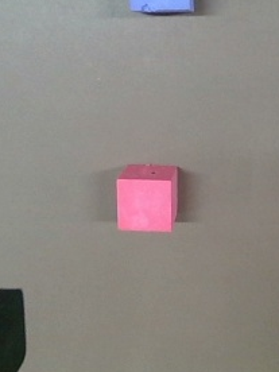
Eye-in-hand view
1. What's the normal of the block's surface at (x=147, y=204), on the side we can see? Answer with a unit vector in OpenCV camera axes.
x=-0.20, y=0.29, z=-0.94
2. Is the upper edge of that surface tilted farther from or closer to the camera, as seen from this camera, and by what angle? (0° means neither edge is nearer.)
closer to the camera by 19 degrees
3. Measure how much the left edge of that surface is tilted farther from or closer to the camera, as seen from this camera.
farther from the camera by 11 degrees
